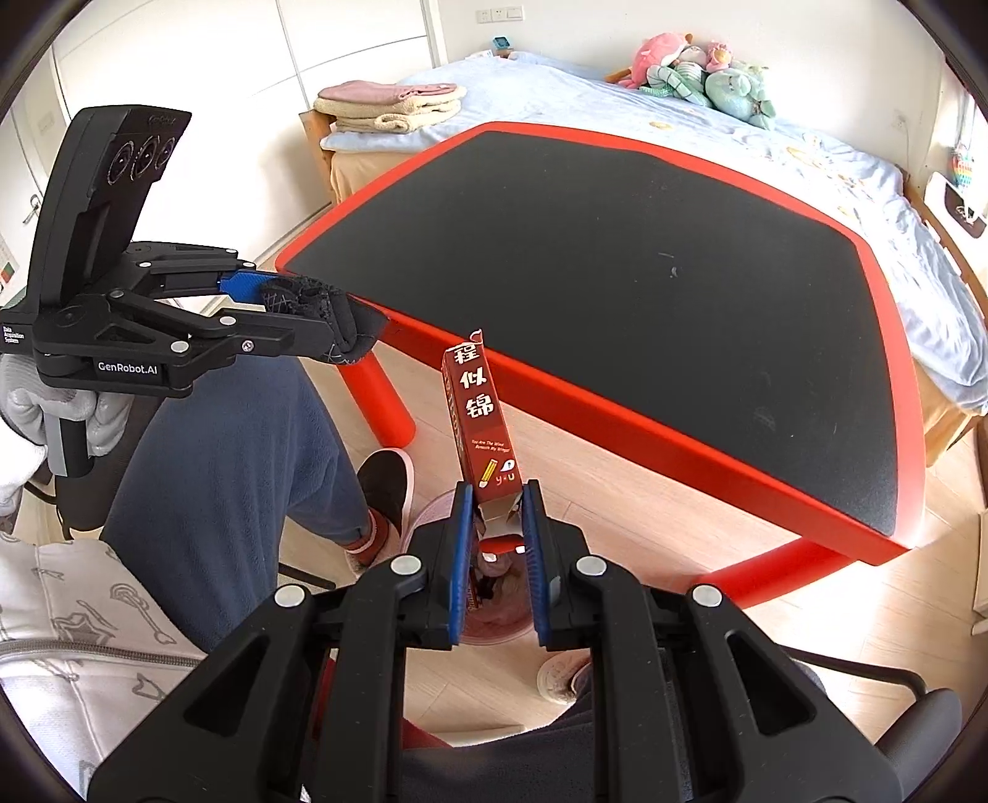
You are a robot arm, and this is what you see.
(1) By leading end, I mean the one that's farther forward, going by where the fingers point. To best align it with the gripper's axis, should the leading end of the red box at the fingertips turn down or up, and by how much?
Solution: Turn it 36 deg down
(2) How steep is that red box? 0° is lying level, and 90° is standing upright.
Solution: 5 deg
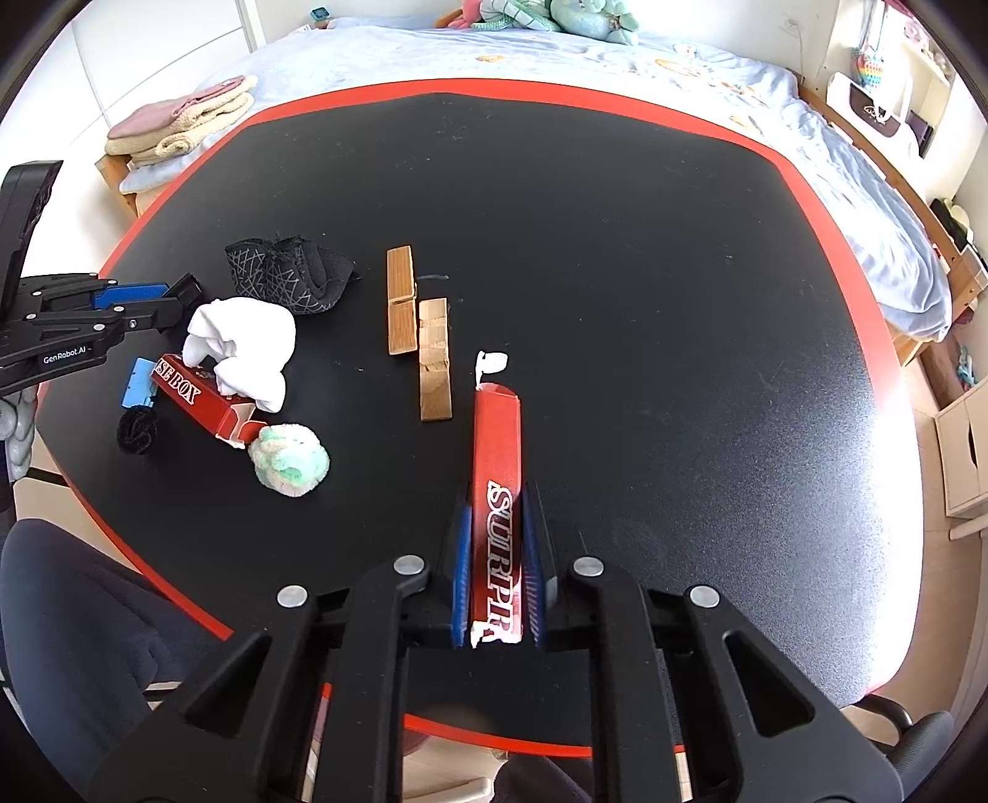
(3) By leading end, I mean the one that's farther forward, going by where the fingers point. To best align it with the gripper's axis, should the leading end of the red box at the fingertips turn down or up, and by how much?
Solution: Turn it 50 deg down
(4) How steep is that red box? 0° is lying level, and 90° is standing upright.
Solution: 1 deg
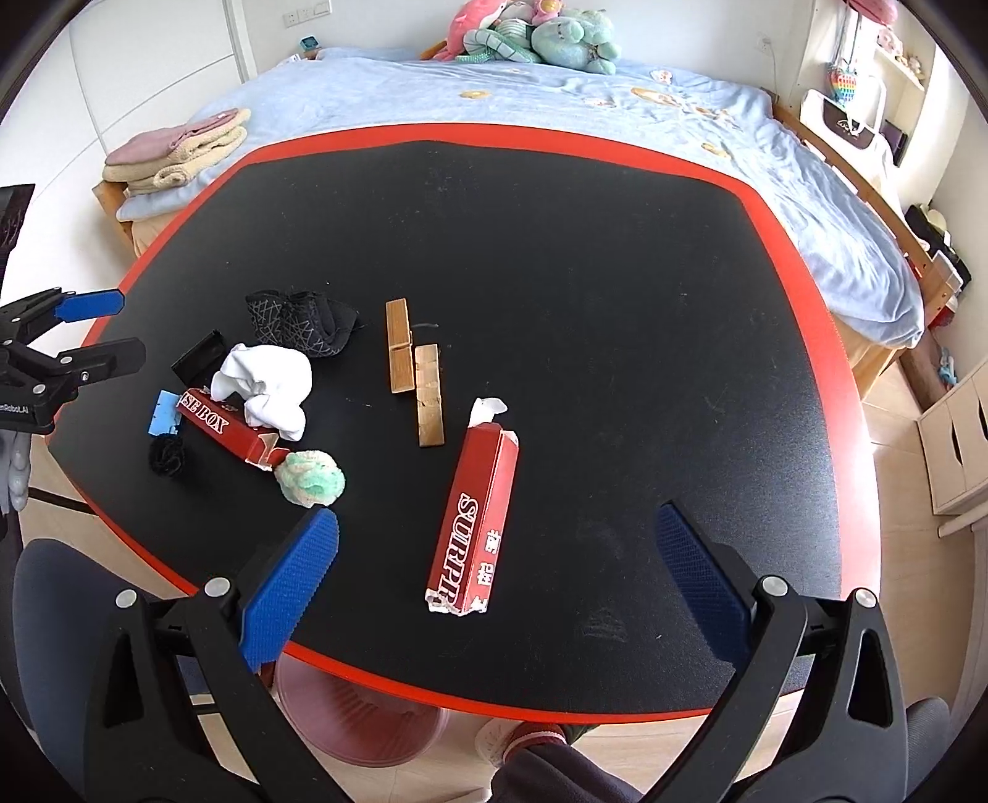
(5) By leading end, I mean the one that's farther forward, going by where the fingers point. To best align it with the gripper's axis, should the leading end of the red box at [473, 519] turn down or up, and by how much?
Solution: Turn it 46 deg down
